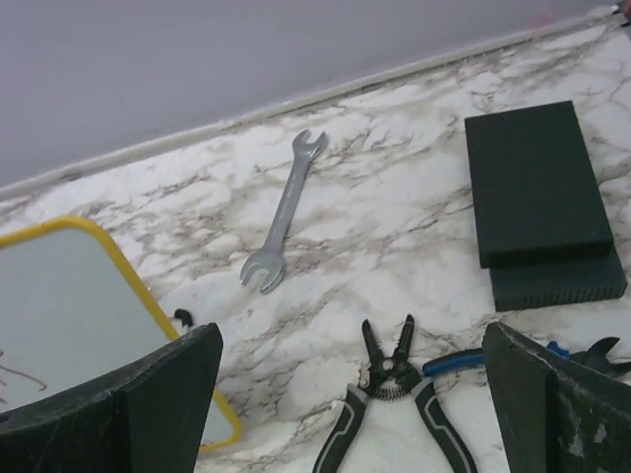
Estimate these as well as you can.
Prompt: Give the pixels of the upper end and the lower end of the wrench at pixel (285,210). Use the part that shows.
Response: (313,128) and (258,291)

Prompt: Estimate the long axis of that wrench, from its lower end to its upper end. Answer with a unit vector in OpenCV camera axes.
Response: x=0.24, y=-0.82, z=0.53

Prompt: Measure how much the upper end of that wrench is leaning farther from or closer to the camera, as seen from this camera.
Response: 35 degrees farther

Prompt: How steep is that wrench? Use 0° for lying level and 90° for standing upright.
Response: 0 degrees

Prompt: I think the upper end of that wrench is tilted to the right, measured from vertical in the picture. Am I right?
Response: Yes

